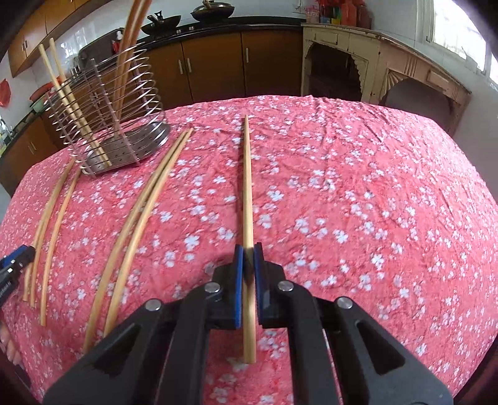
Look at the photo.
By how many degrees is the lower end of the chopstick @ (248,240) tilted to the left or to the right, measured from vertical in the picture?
1 degree right

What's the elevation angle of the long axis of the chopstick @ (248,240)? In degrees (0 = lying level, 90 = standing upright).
0 degrees

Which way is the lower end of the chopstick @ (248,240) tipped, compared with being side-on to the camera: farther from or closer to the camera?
Closer

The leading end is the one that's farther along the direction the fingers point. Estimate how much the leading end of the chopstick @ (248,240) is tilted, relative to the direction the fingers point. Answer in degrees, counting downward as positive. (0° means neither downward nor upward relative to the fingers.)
-38

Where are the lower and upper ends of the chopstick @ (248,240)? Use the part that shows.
(249,363) and (246,115)

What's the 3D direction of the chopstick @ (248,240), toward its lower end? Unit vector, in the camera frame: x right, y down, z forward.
[0.01, 0.80, -0.61]

